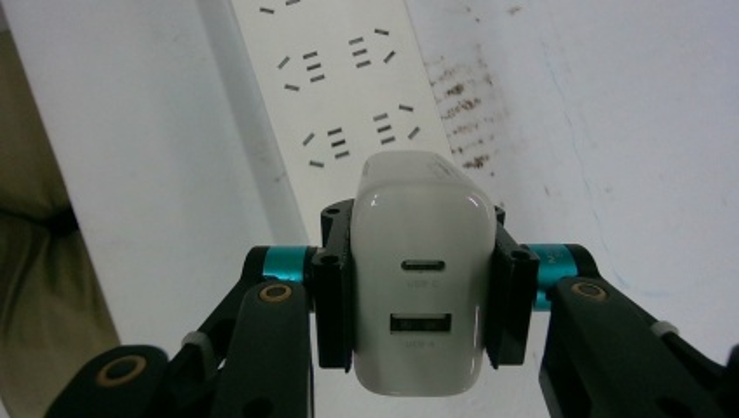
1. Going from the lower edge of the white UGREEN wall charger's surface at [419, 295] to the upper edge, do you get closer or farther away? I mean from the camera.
closer
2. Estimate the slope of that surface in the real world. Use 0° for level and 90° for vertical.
13°
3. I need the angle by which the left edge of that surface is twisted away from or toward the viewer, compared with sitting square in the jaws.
0°
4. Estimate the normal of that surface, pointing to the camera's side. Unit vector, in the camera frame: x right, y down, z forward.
(0.00, 0.25, -0.97)
